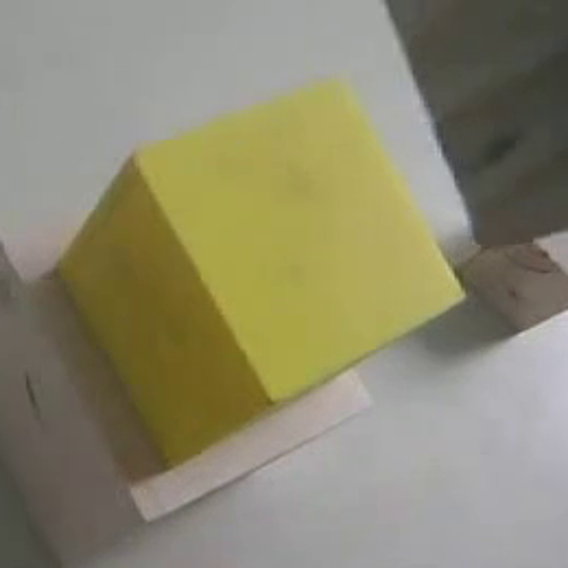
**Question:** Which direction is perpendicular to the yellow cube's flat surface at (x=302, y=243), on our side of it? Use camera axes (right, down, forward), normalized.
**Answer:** (0.44, -0.38, -0.81)

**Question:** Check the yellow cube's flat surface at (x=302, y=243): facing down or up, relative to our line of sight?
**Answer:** Up.

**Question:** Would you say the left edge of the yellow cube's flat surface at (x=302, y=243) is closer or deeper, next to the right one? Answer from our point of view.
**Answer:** Closer.

